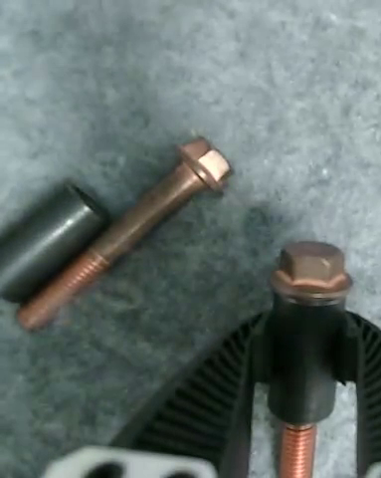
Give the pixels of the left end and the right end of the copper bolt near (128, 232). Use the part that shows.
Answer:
(23, 325) and (218, 151)
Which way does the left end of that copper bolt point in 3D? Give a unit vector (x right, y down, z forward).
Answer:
x=-0.72, y=0.68, z=0.15
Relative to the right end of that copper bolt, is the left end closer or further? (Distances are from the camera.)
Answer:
further
